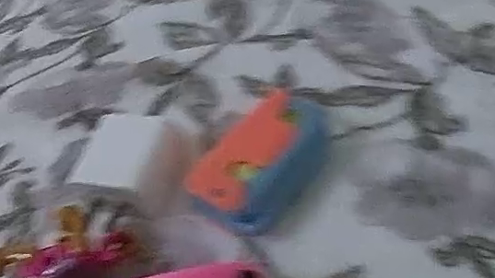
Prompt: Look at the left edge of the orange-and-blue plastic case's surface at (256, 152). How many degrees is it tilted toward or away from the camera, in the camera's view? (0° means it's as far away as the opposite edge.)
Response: Away by 7°.

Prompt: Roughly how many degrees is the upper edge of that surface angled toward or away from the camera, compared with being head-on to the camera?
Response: Away by 40°.

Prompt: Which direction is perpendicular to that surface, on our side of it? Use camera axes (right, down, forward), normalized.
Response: (-0.11, -0.66, -0.75)

